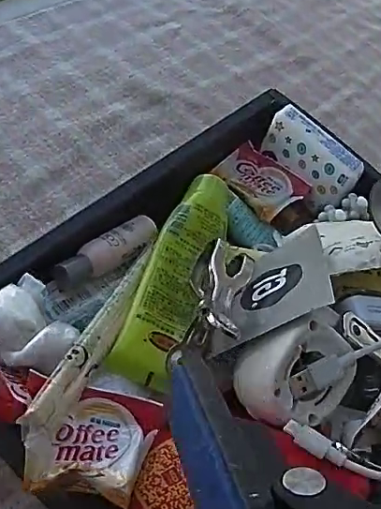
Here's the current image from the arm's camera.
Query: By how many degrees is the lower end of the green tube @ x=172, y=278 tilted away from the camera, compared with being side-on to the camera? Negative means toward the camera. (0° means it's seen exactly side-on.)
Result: -43
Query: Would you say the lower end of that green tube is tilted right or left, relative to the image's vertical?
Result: left
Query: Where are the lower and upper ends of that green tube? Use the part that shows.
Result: x=128, y=380 and x=213, y=175
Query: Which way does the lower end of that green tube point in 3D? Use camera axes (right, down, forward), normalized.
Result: x=-0.26, y=0.67, z=-0.69
